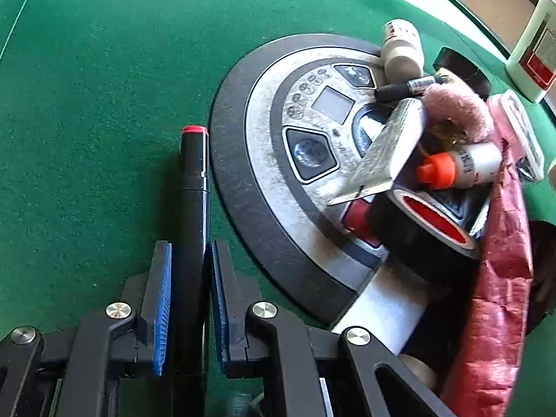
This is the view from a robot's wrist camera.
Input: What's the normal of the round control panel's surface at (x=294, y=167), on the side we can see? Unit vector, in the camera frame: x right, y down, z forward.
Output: (0.24, -0.41, -0.88)
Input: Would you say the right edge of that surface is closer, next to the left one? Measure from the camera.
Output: no
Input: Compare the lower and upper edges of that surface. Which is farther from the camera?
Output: the upper edge
